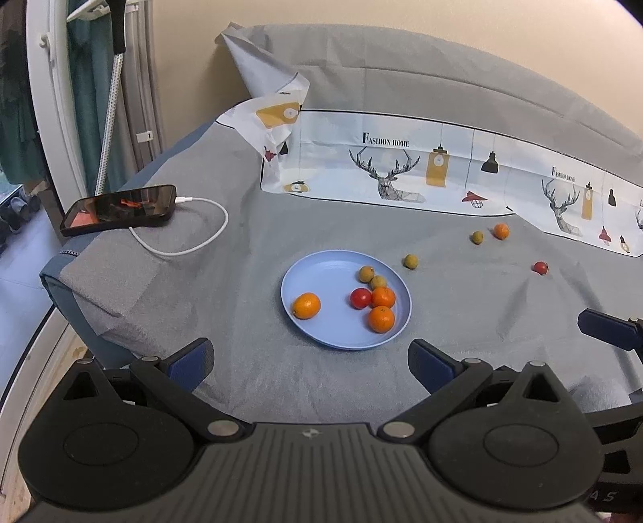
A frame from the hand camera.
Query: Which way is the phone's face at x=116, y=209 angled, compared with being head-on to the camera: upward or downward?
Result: upward
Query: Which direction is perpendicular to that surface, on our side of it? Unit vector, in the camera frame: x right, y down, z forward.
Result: (0.15, -0.73, -0.67)
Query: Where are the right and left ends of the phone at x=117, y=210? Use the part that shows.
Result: x=177, y=201 and x=59, y=221
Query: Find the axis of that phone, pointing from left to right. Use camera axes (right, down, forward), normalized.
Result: (0.93, -0.12, 0.34)
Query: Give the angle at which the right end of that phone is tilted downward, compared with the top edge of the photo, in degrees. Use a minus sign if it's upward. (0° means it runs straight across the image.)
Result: -10
